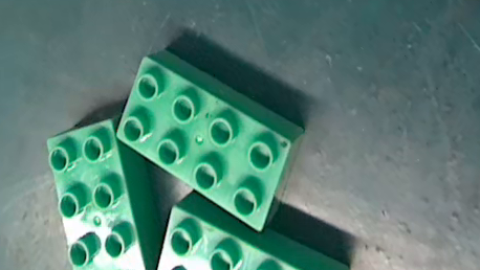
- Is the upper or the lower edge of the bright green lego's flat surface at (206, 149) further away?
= the lower edge
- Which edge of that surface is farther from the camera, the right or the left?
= the left edge
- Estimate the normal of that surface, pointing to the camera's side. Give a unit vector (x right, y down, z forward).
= (-0.31, 0.20, -0.93)
